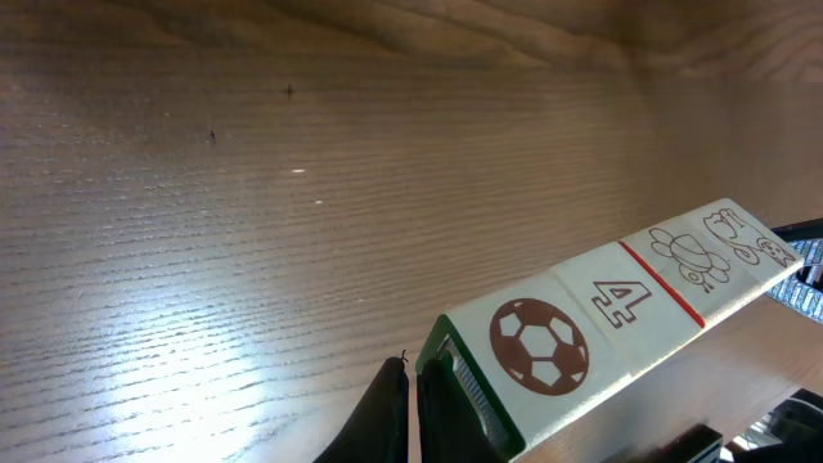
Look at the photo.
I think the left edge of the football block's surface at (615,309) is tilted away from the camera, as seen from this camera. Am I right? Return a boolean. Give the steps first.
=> Normal (right, down, forward): (0.23, -0.66, -0.72)
Result: False
